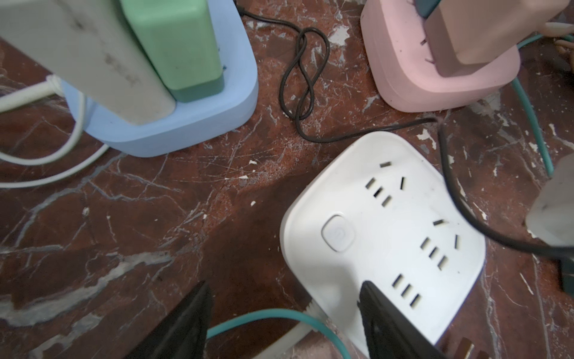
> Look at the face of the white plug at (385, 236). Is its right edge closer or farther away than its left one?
farther away
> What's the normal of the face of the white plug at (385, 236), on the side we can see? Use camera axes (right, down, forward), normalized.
x=0.12, y=-0.18, z=-0.98
